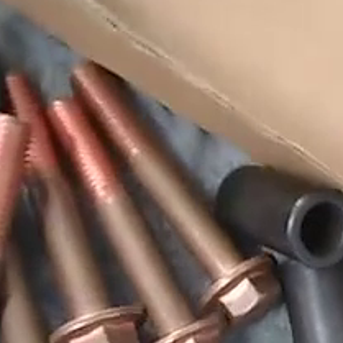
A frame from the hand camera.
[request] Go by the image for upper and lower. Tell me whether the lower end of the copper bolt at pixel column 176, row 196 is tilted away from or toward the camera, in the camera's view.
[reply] toward
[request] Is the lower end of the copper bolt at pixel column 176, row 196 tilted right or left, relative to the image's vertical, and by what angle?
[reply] 36° right
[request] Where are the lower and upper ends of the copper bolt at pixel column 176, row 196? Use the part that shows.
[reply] column 261, row 314 and column 81, row 63
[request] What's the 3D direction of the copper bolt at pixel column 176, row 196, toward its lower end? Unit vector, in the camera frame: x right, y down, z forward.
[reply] x=0.50, y=0.73, z=-0.46
